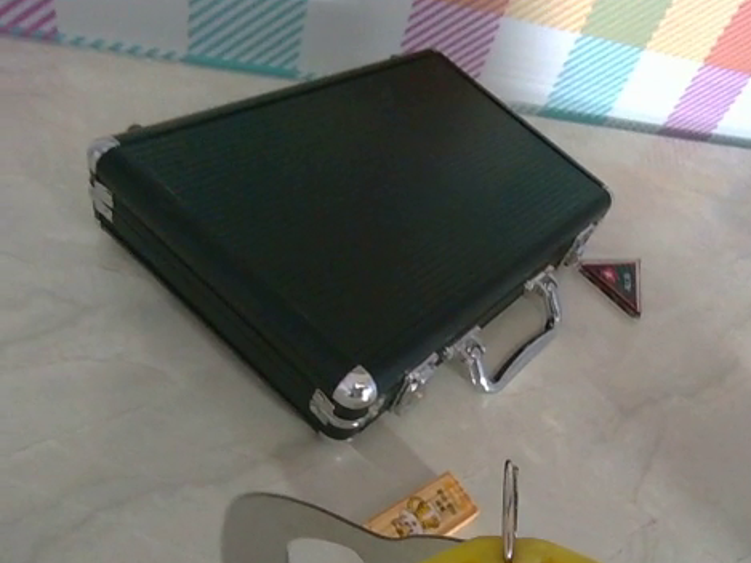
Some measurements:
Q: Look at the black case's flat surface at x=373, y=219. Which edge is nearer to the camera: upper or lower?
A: The lower edge
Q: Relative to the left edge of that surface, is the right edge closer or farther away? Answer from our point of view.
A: Farther away
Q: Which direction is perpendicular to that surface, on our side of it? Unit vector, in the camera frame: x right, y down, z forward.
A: (0.24, -0.64, -0.73)
